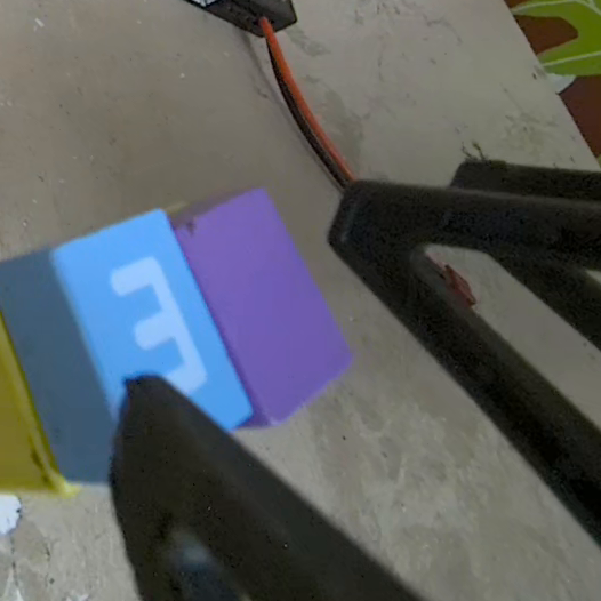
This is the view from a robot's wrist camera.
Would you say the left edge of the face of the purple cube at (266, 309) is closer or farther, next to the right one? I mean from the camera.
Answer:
closer
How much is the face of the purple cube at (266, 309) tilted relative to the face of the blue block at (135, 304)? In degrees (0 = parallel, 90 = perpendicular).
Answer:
0°
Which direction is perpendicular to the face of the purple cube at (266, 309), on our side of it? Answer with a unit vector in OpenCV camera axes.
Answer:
(0.83, -0.22, -0.51)
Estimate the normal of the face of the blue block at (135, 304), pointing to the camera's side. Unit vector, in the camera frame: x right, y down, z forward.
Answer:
(0.83, -0.22, -0.51)
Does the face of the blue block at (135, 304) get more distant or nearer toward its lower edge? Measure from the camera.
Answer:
nearer
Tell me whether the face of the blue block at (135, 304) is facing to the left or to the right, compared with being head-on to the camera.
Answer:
right
